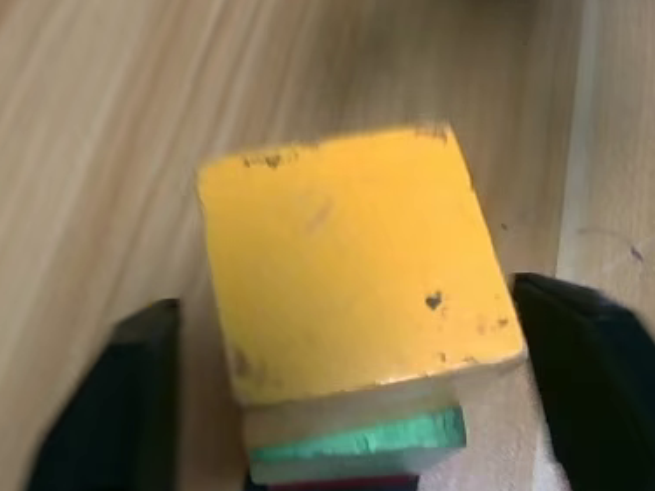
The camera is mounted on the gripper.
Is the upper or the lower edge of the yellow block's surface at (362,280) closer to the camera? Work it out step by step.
Normal (right, down, forward): x=-0.02, y=-0.39, z=-0.92
Result: lower

